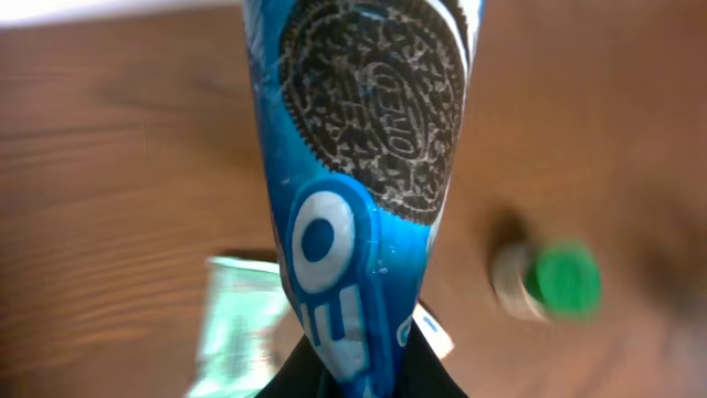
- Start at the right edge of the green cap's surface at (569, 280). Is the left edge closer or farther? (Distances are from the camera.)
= Closer.
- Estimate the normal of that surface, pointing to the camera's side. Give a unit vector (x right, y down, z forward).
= x=0.13, y=-0.17, z=-0.98
